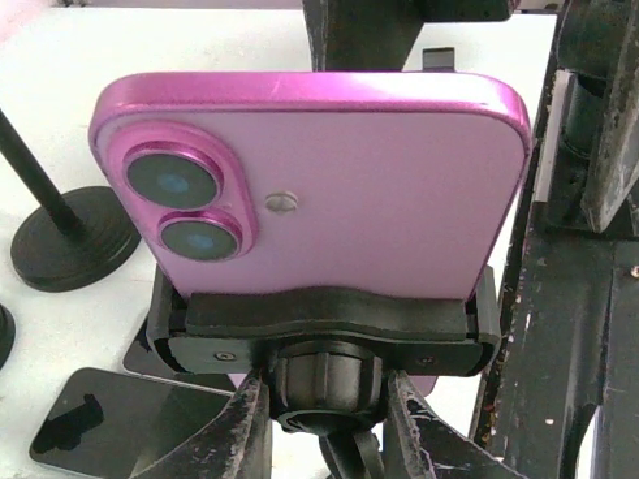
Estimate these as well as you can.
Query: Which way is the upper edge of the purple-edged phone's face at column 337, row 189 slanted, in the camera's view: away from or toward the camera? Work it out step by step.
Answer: Normal (right, down, forward): (-0.06, 0.79, -0.61)
Result: Toward the camera
